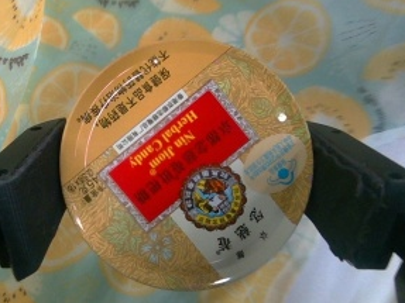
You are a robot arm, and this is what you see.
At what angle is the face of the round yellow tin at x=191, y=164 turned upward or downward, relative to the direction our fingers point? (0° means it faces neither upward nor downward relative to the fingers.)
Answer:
up by 18°
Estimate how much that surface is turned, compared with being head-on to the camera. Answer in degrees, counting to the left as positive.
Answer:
-6
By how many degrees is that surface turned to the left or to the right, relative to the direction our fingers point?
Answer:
0°
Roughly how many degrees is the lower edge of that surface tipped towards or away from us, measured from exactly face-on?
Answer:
towards by 1°
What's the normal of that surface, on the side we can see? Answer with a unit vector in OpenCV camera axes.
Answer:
x=0.13, y=-0.06, z=-0.99
